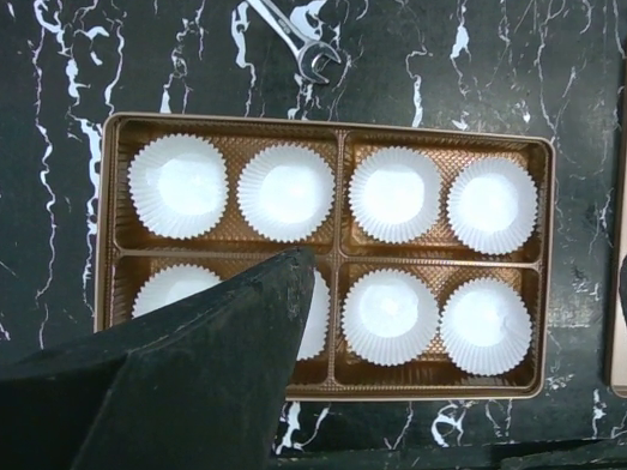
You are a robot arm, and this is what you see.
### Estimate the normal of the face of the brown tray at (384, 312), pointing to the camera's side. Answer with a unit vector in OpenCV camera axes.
x=-0.19, y=0.08, z=-0.98

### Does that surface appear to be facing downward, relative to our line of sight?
Yes.

